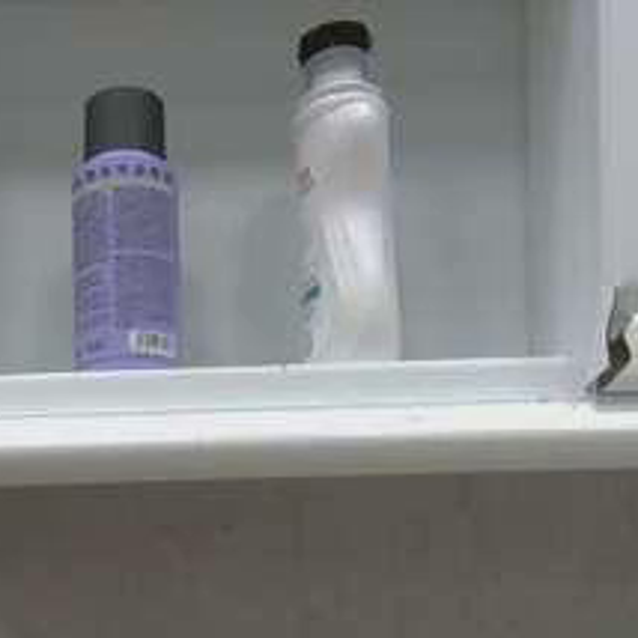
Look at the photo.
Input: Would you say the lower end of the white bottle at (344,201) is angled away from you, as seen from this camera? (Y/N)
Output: N
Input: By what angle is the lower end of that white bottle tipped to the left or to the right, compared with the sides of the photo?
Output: 3° to the right
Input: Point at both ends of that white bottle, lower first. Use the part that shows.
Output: (352,364) and (335,22)
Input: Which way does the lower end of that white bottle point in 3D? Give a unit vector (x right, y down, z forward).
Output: [0.07, 0.94, -0.34]
